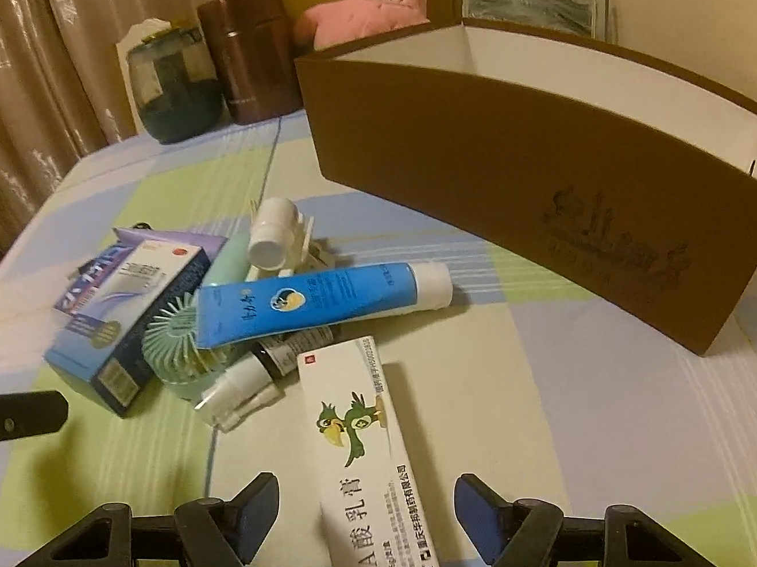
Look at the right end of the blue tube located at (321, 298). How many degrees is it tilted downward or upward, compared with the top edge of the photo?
up by 10 degrees
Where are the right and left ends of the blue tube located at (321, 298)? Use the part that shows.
(451, 279) and (193, 322)
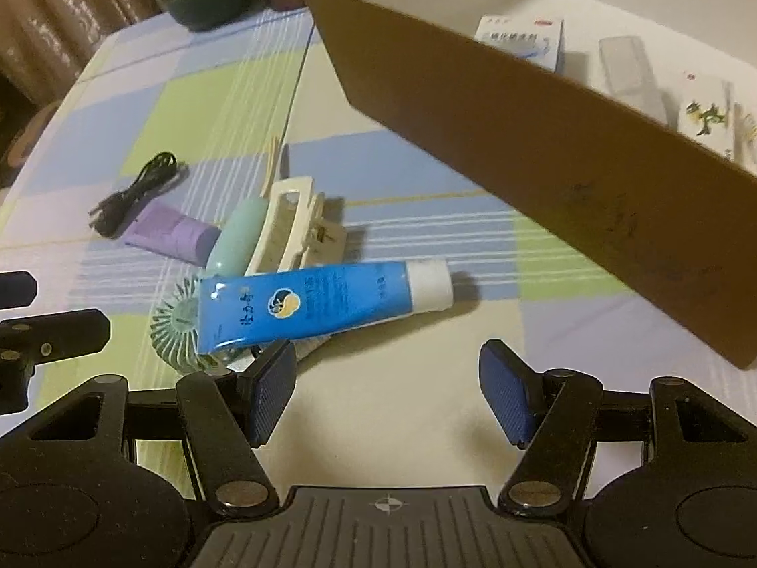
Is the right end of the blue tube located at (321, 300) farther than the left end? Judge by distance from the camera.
no
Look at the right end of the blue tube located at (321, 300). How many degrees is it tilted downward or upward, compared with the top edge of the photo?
up by 10 degrees
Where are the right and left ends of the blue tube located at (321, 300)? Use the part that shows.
(449, 276) and (192, 322)
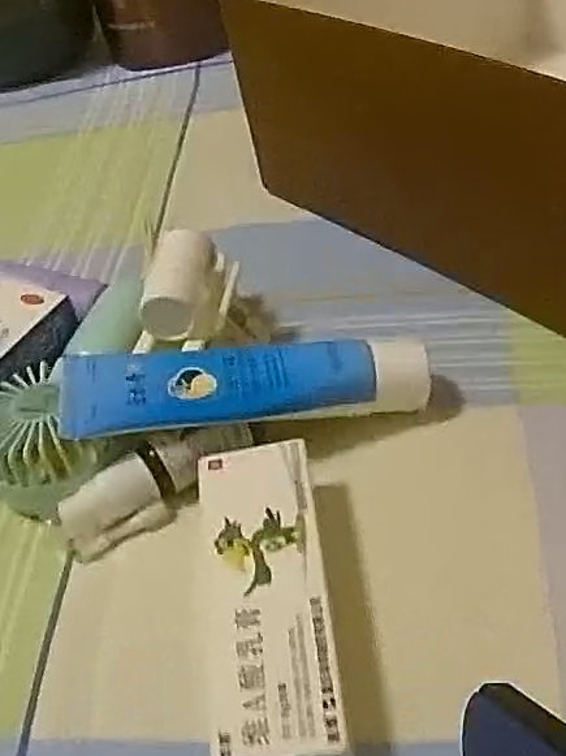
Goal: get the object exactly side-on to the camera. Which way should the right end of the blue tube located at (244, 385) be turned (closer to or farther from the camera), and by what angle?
turn it farther from the camera by 3 degrees
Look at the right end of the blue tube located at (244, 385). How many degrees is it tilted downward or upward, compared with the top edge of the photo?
up by 4 degrees
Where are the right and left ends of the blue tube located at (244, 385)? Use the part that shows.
(429, 372) and (59, 400)
